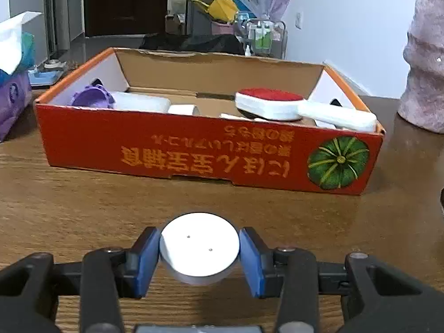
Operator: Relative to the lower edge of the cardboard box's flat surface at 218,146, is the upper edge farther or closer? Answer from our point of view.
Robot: Closer
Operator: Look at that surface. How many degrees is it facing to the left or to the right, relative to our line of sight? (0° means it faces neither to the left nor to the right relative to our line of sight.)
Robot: 4 deg left
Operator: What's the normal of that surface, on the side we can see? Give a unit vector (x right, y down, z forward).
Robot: (-0.05, 0.58, -0.81)
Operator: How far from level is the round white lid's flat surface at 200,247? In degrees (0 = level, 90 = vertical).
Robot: 5 deg
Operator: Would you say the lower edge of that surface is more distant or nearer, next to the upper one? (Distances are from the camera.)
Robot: Nearer
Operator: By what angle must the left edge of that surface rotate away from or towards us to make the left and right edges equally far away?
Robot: Turn it 2 deg away from us
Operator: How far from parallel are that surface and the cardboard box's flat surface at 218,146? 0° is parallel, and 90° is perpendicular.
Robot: 87 deg
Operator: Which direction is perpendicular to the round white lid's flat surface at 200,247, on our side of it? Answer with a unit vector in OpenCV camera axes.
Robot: (0.07, -0.77, -0.63)
